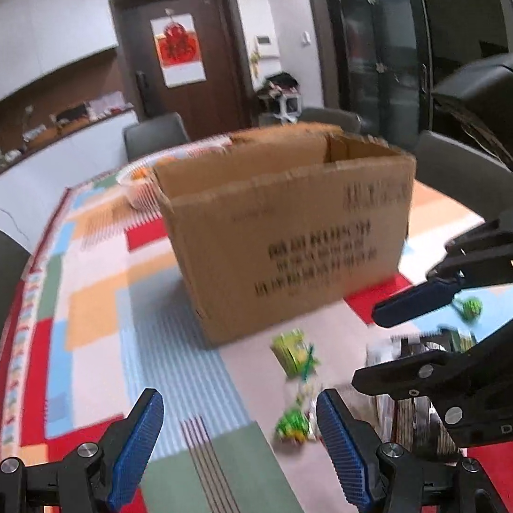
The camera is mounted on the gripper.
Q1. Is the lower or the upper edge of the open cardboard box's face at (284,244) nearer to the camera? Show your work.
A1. Normal (right, down, forward): x=0.36, y=0.50, z=-0.79
Result: the upper edge

